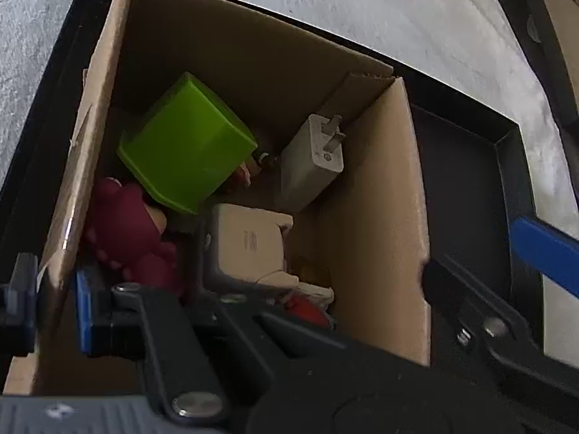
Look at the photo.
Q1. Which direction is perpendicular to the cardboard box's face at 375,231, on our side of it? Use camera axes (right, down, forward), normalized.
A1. (-0.86, -0.21, -0.47)

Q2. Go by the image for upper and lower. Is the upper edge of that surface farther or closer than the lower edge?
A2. farther

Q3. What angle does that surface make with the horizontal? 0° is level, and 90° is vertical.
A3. 87°

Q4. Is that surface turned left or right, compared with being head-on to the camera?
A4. left

